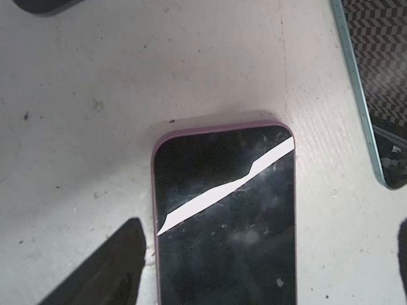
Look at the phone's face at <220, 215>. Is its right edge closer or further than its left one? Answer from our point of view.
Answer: Further.
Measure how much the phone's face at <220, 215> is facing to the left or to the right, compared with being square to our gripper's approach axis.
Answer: 21 deg to the right.
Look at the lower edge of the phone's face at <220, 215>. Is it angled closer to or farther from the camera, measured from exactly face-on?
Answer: Farther from the camera.
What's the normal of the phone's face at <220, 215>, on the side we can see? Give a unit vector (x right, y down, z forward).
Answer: (0.14, 0.29, -0.95)
